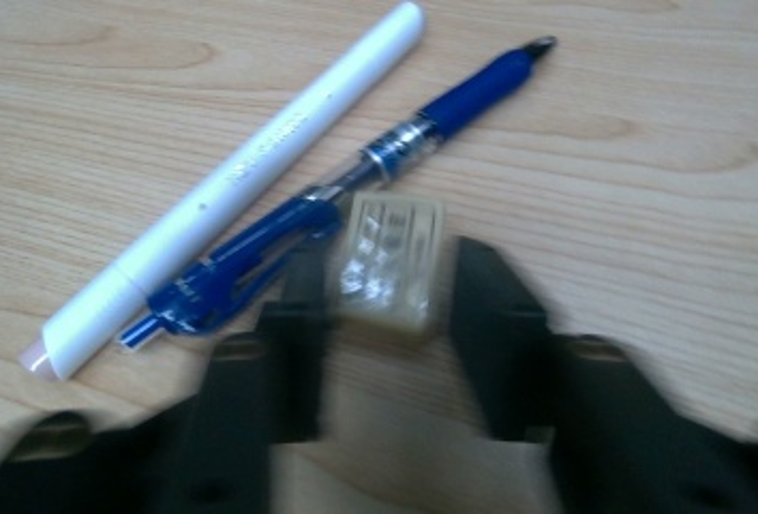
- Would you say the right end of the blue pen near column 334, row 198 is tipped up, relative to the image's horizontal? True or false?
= true
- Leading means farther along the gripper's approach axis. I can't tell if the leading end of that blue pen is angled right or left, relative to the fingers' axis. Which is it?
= right
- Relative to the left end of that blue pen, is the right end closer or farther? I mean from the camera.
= farther
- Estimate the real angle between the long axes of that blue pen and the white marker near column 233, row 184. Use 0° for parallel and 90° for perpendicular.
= 11 deg
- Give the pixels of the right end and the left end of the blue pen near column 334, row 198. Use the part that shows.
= column 552, row 35 and column 128, row 353
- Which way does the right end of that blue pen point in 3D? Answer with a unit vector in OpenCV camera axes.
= x=0.74, y=-0.61, z=0.29
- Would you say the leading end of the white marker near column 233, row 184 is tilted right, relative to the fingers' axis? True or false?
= true
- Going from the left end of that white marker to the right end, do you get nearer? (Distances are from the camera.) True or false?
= false
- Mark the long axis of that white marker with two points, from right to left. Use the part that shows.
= column 421, row 10 and column 33, row 373
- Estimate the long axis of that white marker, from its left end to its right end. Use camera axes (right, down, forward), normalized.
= x=0.60, y=-0.71, z=0.38
